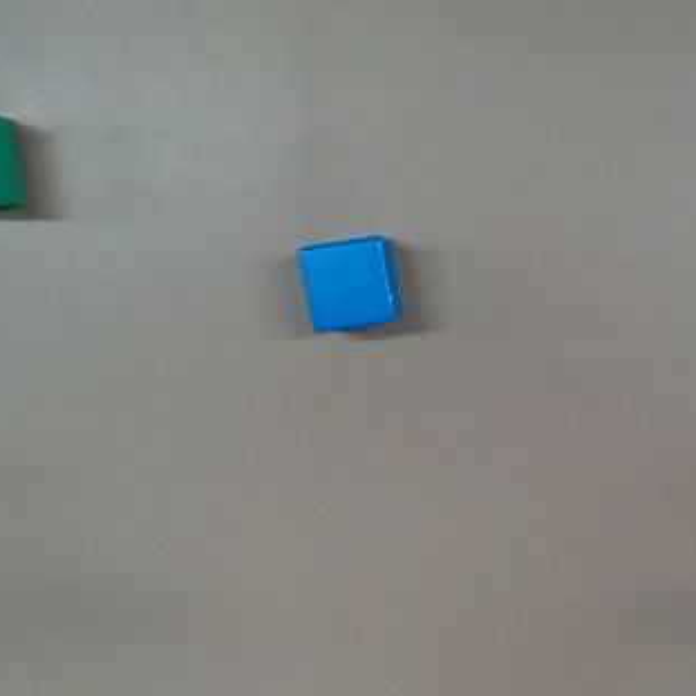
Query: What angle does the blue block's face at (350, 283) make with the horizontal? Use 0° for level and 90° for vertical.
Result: 1°
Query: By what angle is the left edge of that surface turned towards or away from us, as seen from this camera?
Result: away from us by 7°
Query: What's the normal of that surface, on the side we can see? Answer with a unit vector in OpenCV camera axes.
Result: [-0.12, 0.10, -0.99]
